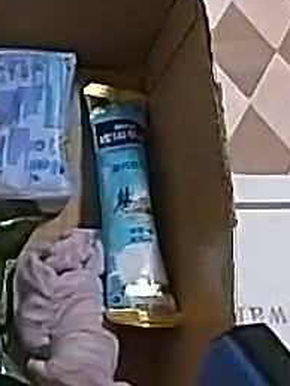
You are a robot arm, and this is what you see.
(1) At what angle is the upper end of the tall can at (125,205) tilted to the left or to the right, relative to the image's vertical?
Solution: 7 degrees left
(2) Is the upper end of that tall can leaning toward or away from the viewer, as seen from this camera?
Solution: Away
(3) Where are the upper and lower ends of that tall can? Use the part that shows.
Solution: (108,78) and (139,332)
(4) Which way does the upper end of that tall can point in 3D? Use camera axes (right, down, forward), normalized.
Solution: x=-0.12, y=-0.81, z=0.58
